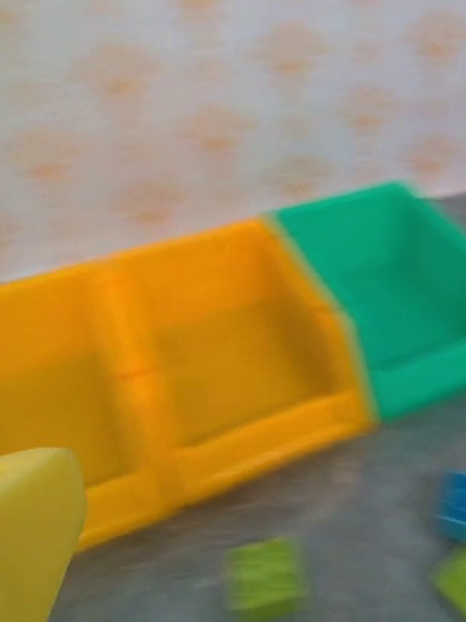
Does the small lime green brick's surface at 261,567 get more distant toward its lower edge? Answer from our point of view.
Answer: nope
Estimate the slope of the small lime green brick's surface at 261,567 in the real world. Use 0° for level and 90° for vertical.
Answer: 3°
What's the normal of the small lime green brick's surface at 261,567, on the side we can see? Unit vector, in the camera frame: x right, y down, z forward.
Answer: (-0.16, -0.70, -0.69)
